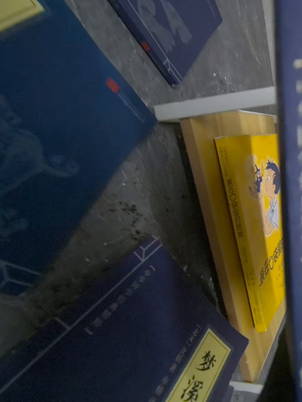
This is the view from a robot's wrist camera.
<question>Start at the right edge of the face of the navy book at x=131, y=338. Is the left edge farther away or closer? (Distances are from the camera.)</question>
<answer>Closer.</answer>
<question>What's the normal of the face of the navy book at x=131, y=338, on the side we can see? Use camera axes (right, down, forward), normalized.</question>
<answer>[0.52, -0.29, -0.80]</answer>
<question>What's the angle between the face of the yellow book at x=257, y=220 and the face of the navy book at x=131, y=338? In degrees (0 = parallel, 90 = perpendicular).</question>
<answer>15°.</answer>
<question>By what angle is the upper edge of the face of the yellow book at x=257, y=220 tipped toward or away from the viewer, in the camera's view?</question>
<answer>Away by 4°.</answer>
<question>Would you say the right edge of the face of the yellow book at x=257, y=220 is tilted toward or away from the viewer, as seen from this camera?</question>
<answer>Away.</answer>
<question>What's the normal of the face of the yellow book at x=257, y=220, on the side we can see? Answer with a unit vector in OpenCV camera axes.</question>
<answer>[0.65, -0.06, -0.76]</answer>
